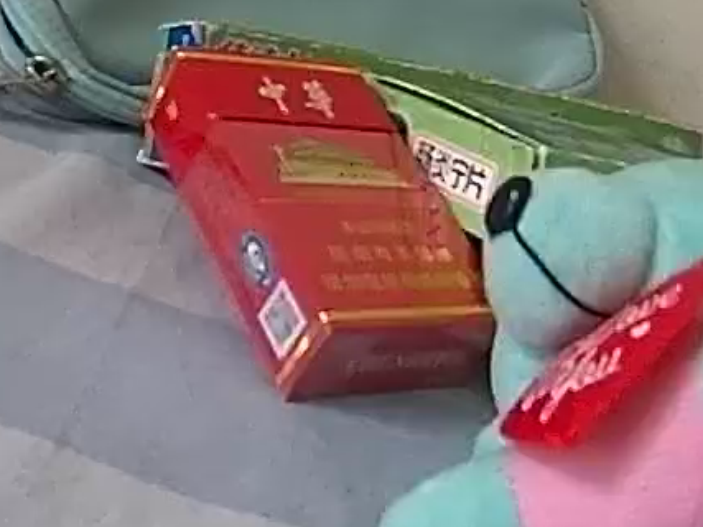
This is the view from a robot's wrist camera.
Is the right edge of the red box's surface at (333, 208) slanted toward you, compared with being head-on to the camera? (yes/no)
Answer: No
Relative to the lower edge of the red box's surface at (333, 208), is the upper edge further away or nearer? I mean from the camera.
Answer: Further away
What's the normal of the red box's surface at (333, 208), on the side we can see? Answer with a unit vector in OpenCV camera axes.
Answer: [0.33, -0.73, -0.60]
